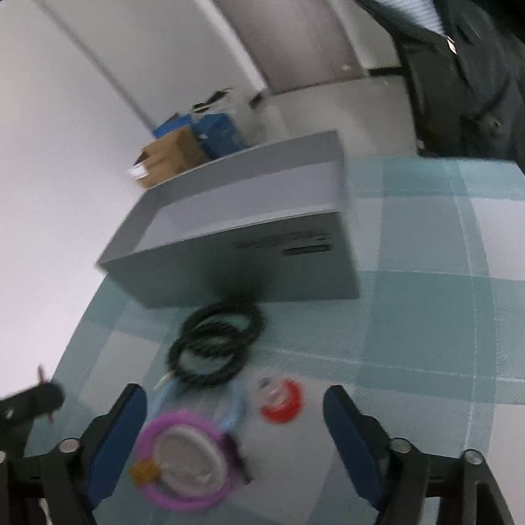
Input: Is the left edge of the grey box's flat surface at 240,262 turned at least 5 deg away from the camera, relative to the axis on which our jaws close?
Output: Yes.
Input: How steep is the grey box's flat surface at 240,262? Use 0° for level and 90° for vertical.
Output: 89 deg.
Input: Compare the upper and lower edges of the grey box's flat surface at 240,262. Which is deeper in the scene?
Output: Lower.
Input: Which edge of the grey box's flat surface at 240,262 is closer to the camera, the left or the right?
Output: Right.
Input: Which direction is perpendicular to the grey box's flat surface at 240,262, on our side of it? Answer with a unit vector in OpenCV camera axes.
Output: [-0.21, 0.74, -0.63]
